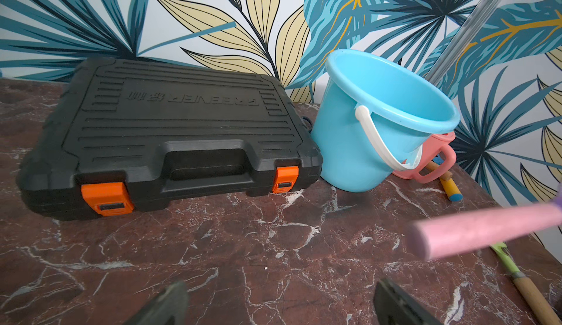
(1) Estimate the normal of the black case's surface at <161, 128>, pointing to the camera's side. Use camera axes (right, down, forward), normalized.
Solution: x=0.25, y=-0.69, z=-0.68
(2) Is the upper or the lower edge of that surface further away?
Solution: Upper.
